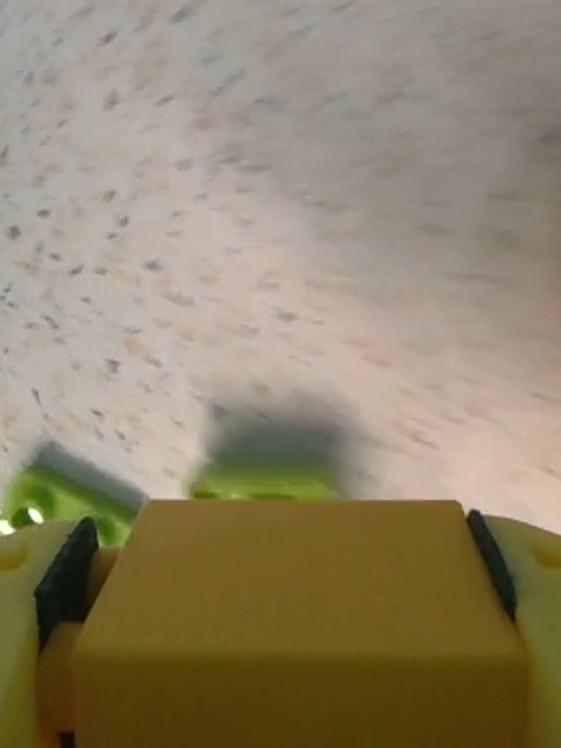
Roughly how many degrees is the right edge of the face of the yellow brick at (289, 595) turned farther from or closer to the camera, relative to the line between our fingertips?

farther by 2°

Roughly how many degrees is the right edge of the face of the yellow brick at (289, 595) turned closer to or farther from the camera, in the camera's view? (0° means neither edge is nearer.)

farther by 3°

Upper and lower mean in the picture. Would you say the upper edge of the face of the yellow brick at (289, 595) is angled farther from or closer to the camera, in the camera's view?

farther

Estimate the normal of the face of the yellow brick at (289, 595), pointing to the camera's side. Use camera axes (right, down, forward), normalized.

x=0.02, y=-0.94, z=-0.33

